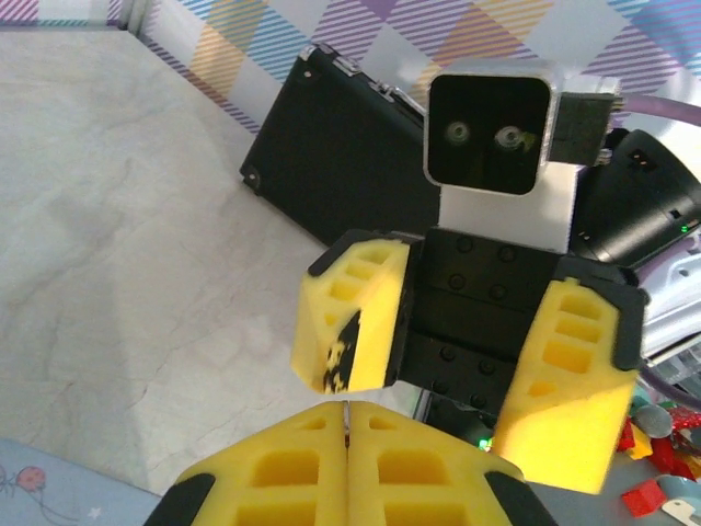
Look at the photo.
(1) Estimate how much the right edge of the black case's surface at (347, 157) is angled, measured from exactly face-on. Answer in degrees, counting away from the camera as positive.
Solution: -20
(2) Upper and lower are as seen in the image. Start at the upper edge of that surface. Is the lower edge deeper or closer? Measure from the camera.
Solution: deeper
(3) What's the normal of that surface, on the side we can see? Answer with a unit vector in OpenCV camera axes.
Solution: [-0.33, 0.50, -0.80]
